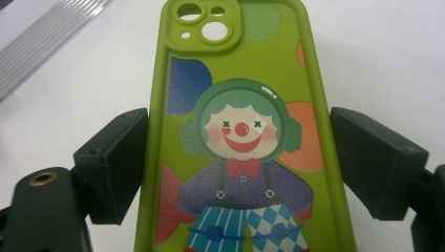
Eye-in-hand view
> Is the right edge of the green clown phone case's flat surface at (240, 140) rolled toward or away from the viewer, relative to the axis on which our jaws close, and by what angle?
1° toward
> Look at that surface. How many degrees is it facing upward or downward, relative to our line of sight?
18° up
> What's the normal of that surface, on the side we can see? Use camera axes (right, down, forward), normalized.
[-0.01, -0.36, -0.93]
